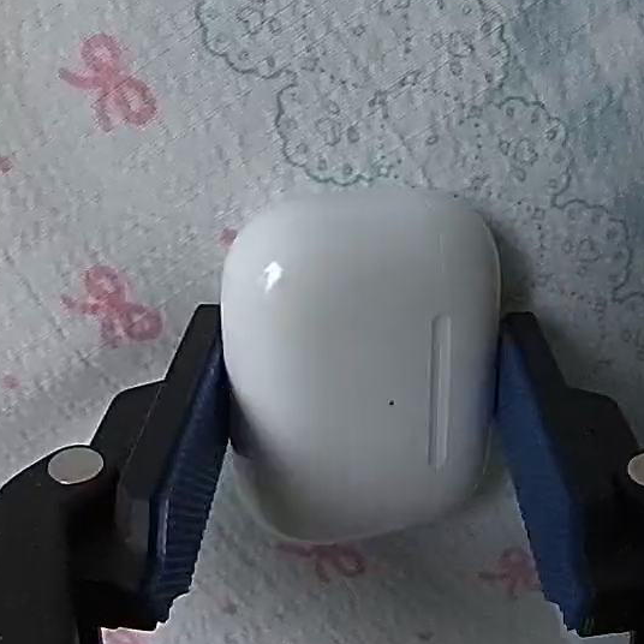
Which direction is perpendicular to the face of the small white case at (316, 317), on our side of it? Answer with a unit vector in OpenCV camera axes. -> (0.04, 0.43, -0.90)
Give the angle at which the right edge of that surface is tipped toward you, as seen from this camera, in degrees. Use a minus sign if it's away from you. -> -2
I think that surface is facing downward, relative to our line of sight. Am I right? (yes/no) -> Yes
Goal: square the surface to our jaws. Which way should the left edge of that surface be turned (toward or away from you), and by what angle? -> Turn it away from me by 5 deg
